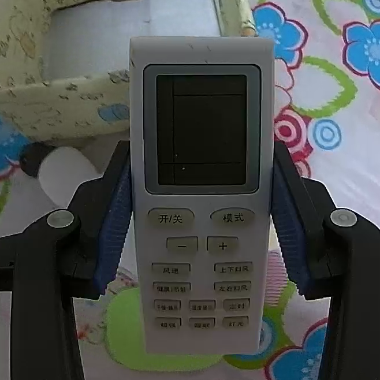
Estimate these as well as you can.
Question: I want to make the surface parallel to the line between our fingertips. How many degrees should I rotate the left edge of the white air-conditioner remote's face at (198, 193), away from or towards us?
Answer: 0°

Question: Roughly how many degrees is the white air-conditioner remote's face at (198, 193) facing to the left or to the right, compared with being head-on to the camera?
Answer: 0°

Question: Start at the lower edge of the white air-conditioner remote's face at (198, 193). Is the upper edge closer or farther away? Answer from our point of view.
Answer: closer

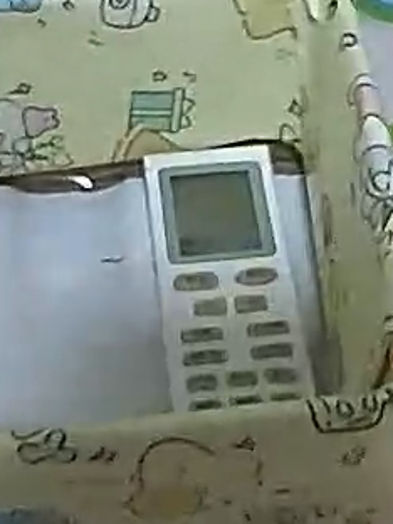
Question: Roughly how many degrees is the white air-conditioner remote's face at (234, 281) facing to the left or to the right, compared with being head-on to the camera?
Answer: 2° right

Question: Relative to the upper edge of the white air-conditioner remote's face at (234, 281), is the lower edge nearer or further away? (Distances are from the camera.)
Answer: nearer

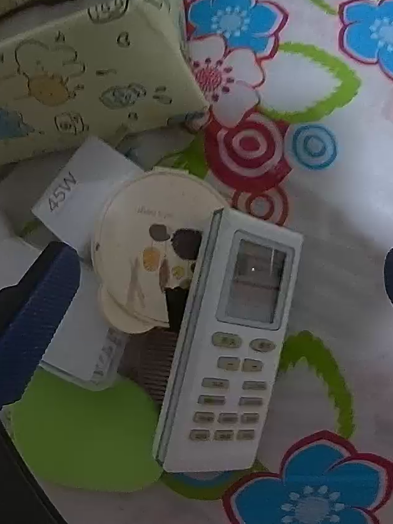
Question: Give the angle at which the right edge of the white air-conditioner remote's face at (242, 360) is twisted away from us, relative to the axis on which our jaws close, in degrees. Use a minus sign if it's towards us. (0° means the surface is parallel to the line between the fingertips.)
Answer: 24

